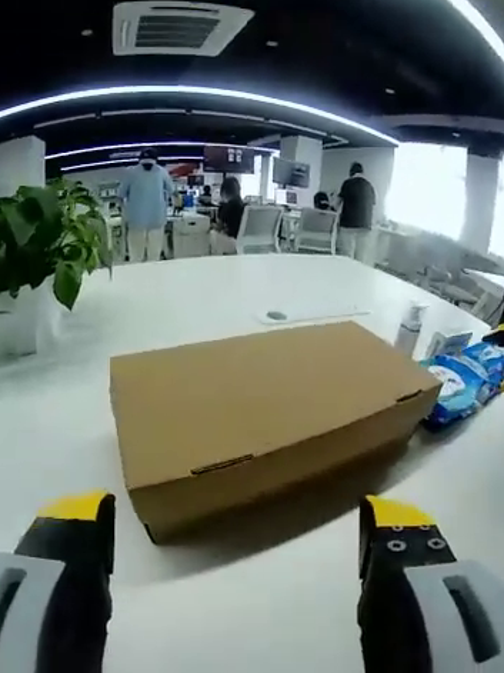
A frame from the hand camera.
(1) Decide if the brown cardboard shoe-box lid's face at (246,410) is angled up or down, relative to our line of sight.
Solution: up
